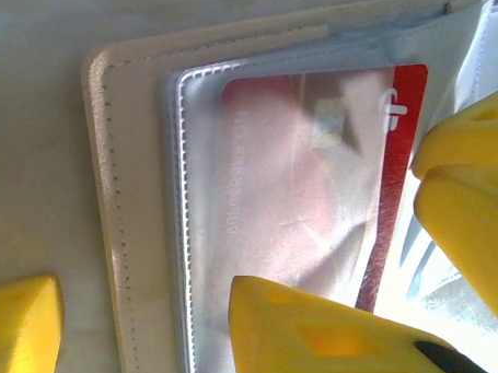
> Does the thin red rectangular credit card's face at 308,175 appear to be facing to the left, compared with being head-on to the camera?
No
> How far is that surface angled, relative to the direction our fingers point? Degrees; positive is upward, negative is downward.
7
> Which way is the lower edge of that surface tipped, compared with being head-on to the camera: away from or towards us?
Away
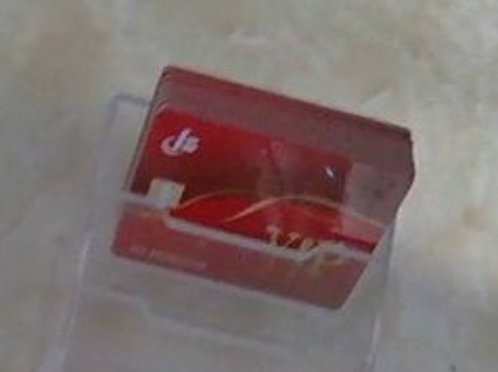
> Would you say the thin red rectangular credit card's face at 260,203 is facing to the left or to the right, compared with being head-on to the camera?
Right
